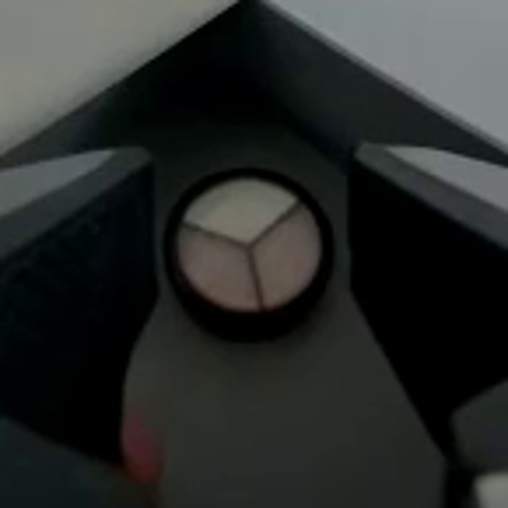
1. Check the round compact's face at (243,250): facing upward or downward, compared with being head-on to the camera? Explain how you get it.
Normal (right, down, forward): x=0.02, y=-0.30, z=-0.95
Result: Up.
